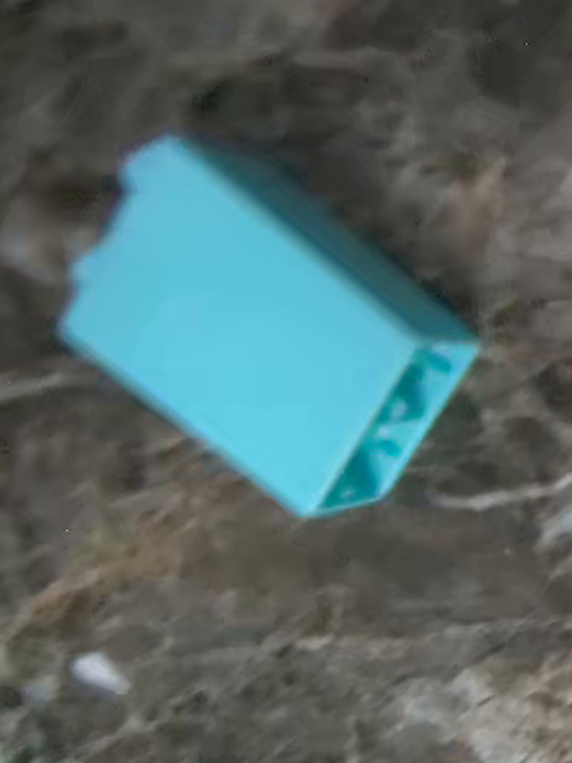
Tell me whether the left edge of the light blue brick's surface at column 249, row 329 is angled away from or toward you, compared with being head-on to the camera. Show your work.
Normal (right, down, forward): x=-0.66, y=0.11, z=-0.74
Result: away
